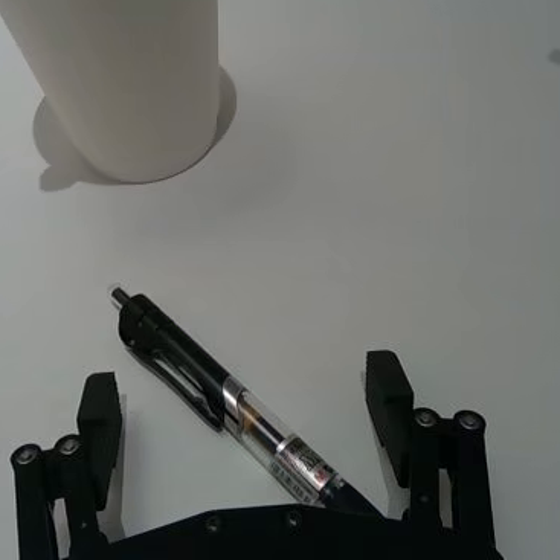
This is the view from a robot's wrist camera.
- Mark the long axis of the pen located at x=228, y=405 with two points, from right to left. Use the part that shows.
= x=365, y=530 and x=107, y=294
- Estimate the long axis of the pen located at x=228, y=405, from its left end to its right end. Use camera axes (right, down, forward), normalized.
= (0.77, 0.57, -0.30)
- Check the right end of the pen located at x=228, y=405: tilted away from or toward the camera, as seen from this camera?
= toward
